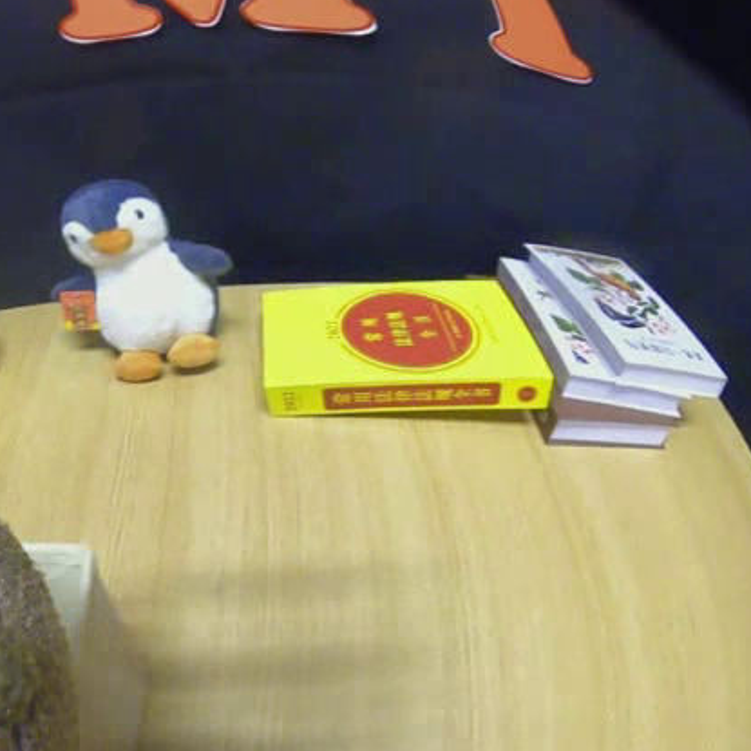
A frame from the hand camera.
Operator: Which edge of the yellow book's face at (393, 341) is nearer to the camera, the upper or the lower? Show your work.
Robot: Normal (right, down, forward): (-0.02, -0.76, -0.65)
Result: lower
